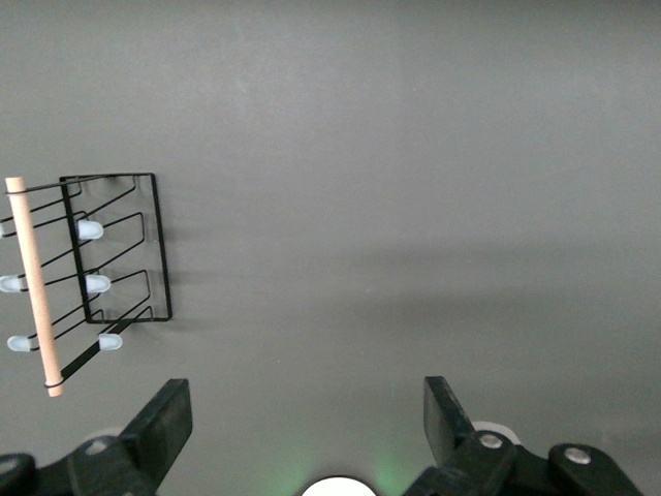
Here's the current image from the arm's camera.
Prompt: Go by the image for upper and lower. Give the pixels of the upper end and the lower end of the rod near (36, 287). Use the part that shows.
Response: (14, 177) and (57, 395)

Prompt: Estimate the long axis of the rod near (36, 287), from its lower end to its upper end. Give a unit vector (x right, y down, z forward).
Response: x=0.00, y=-0.97, z=-0.24

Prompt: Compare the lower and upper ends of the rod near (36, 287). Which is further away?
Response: lower

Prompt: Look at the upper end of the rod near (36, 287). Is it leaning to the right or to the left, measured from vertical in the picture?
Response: left

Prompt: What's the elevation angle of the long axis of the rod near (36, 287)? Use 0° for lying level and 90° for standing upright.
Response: 0°

